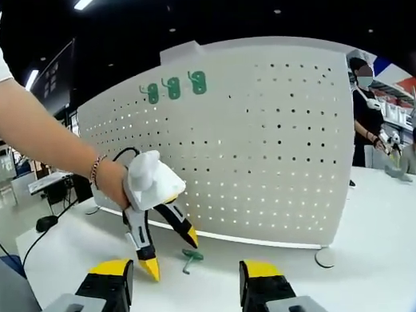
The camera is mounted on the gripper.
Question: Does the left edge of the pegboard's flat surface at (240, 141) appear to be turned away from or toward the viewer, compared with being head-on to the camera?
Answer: away

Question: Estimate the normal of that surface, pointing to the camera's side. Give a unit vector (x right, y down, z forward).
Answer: x=-0.34, y=0.19, z=-0.92

